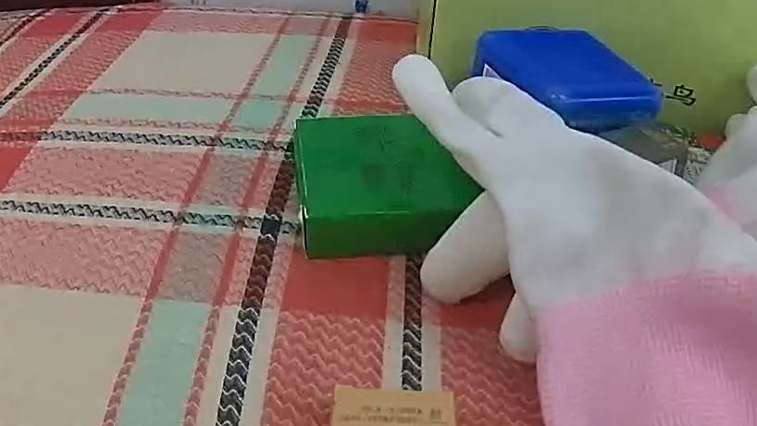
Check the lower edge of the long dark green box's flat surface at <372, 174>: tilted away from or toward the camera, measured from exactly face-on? Toward the camera.
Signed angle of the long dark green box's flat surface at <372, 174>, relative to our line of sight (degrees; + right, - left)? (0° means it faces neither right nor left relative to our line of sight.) 5
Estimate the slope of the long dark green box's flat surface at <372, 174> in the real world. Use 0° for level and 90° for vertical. 4 degrees.
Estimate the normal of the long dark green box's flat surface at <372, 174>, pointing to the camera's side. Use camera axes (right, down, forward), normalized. (0.06, -0.75, -0.66)
